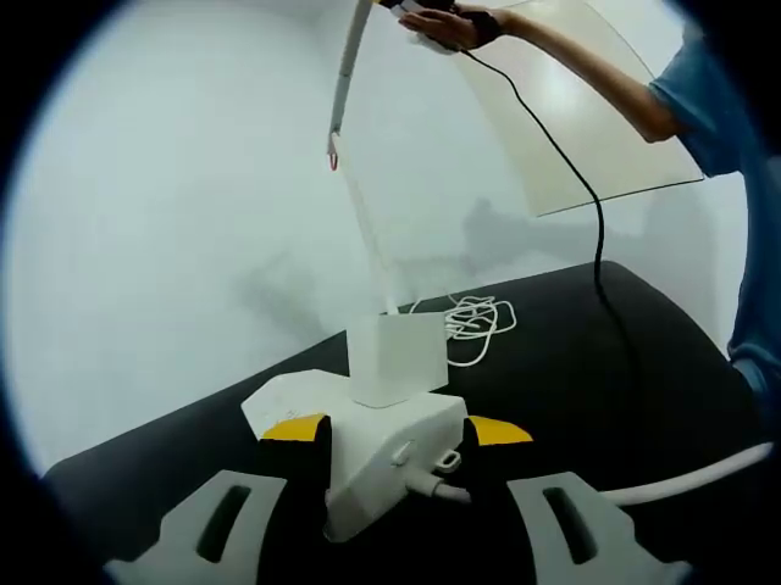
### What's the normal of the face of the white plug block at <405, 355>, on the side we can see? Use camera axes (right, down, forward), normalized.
x=0.63, y=-0.10, z=-0.77

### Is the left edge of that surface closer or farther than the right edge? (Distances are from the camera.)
Closer.

